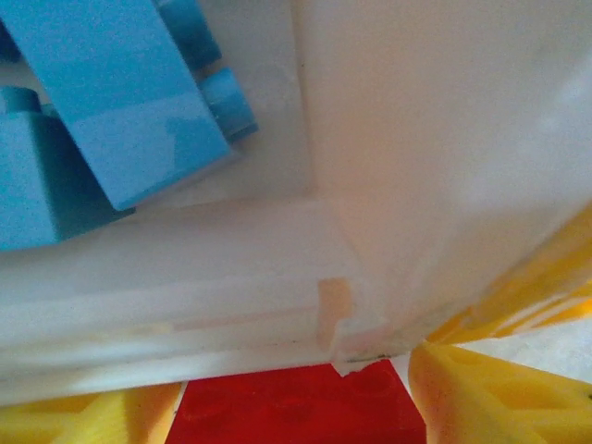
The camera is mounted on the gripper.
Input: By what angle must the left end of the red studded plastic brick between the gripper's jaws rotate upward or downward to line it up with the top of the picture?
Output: Turn it upward by 2°.
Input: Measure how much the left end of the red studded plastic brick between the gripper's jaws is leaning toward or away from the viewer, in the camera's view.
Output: Away from the viewer by 2°.
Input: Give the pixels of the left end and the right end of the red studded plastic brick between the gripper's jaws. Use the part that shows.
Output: [170, 409] and [420, 399]
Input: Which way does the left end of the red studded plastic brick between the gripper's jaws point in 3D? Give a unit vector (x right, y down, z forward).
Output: (-1.00, 0.05, 0.01)
